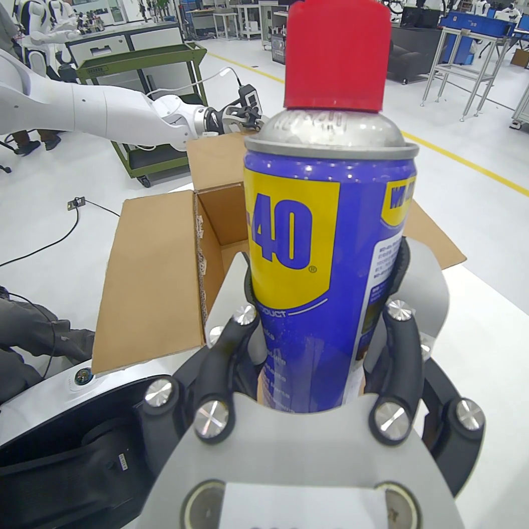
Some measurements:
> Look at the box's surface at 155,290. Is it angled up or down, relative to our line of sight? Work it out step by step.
Normal (right, down, forward): x=-0.12, y=-0.59, z=-0.80
Result: up
